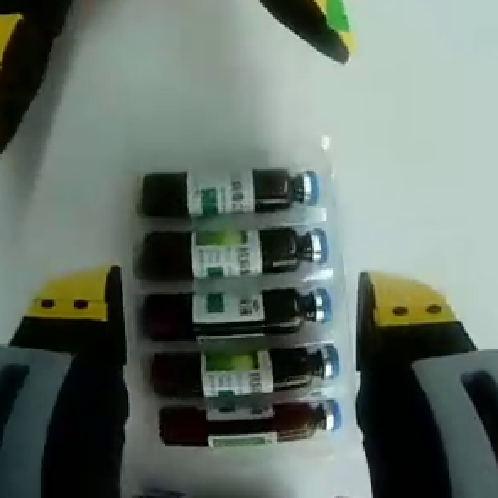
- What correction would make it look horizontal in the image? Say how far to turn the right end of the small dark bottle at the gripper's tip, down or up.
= turn it down by 4 degrees
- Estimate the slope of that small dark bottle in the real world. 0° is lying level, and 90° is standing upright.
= 2 degrees
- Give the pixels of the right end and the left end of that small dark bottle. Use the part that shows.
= (331, 303) and (142, 317)
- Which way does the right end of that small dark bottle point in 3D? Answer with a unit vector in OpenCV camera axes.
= x=1.00, y=-0.10, z=0.02
